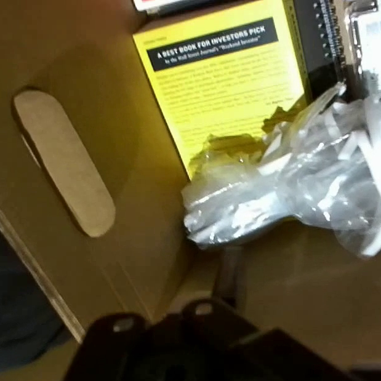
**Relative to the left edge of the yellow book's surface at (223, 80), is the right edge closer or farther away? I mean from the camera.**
Closer

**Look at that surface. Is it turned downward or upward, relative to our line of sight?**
Down

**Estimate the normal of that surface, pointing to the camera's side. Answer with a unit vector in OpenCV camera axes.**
x=-0.30, y=0.51, z=-0.80

